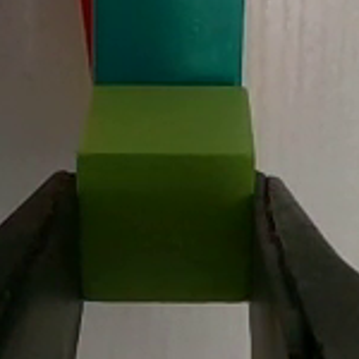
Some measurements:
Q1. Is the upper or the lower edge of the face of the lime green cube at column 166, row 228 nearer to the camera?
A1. Upper

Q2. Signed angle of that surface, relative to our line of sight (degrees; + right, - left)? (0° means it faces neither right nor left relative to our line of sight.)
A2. 2

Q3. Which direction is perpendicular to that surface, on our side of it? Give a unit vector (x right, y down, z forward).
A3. [0.05, 0.37, -0.93]

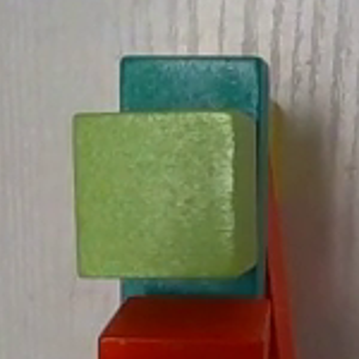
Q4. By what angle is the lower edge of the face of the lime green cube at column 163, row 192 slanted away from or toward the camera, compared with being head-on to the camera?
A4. Away by 1°

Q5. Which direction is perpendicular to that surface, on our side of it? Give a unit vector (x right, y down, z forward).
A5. [-0.19, 0.01, -0.98]

